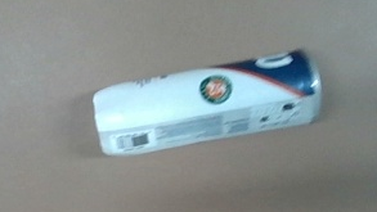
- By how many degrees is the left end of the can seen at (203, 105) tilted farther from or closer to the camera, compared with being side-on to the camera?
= Closer to the camera by 8°.
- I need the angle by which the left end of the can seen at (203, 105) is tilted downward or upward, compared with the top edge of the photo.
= Downward by 11°.
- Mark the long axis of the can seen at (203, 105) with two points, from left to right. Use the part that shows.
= (96, 125) and (320, 83)
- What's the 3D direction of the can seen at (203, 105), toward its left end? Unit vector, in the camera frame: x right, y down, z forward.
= [-0.98, 0.17, -0.10]
